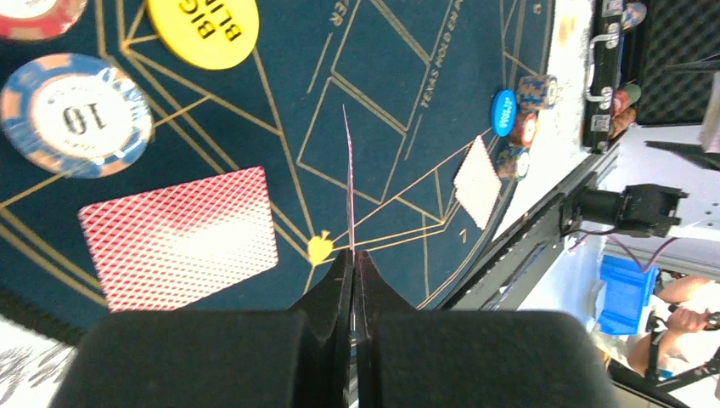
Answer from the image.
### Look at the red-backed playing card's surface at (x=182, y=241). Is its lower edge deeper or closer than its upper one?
Deeper.

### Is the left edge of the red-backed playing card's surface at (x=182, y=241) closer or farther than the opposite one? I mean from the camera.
Closer.

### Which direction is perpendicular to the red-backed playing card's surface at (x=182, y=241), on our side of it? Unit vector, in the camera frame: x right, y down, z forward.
[0.70, 0.17, -0.70]

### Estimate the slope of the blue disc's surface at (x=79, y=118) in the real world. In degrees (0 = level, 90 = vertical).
1°.

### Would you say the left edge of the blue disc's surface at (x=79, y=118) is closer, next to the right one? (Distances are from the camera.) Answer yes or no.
Yes.

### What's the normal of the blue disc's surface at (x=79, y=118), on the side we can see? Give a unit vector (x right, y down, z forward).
[0.71, 0.17, -0.68]

